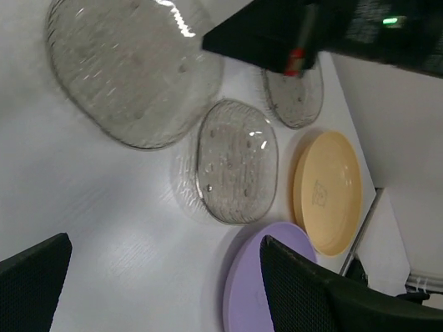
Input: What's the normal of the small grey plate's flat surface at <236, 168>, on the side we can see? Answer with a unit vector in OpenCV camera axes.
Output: [0.72, -0.07, -0.69]
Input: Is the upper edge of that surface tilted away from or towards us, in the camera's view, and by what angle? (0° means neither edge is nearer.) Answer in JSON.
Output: {"direction": "away", "degrees": 6}
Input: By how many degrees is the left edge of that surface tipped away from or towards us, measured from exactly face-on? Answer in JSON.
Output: {"direction": "towards", "degrees": 49}
